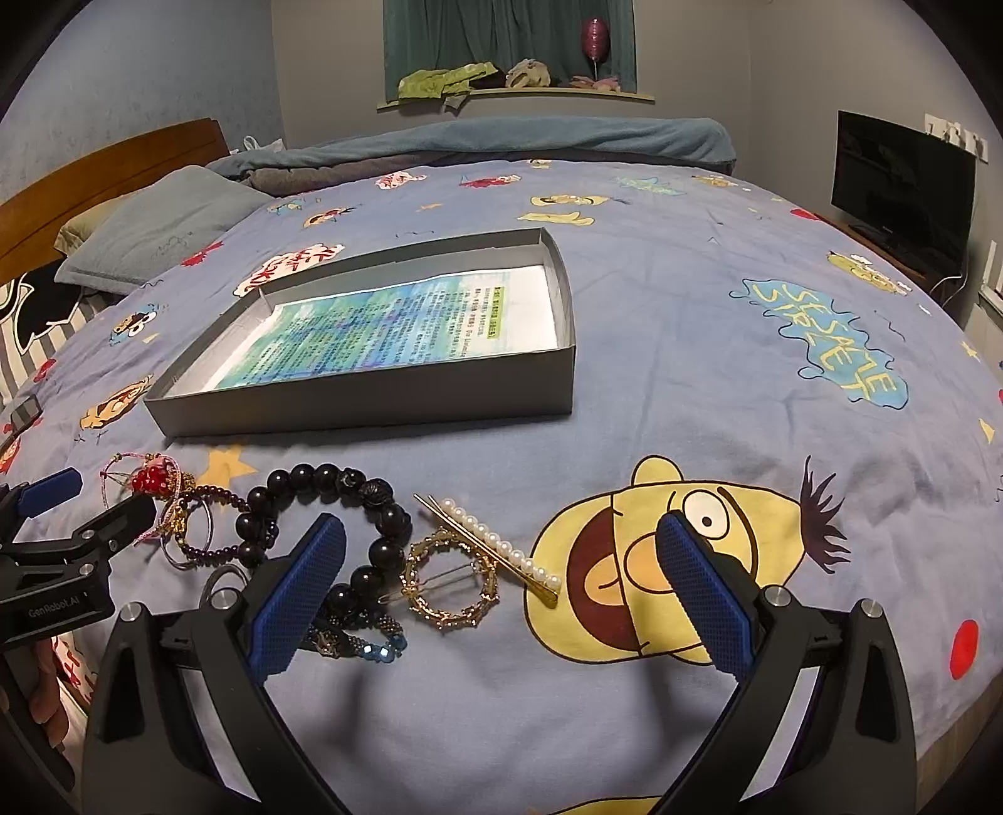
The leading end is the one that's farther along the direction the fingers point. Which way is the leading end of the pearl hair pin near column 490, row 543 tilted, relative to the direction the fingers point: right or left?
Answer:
Left.
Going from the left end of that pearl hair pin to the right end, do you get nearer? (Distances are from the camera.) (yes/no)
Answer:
Yes.
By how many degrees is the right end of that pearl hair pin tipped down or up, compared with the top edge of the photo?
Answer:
Down by 37 degrees.
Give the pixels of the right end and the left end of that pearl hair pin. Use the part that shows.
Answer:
column 562, row 595 and column 419, row 489
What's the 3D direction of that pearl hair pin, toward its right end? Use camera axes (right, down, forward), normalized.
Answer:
(0.79, 0.50, -0.35)
